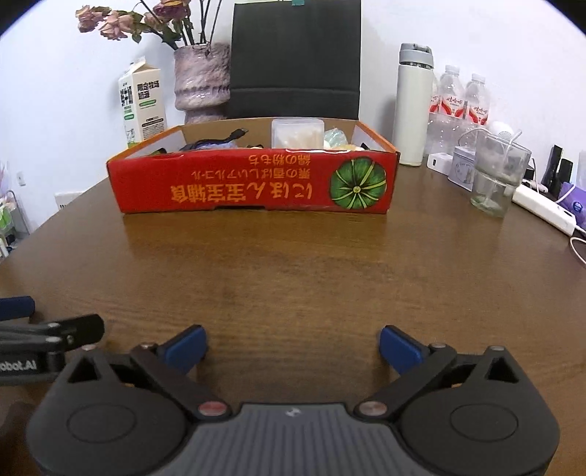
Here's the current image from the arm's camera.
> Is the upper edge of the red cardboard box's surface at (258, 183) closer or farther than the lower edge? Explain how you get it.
Normal (right, down, forward): [-0.05, 0.59, -0.80]
Result: closer
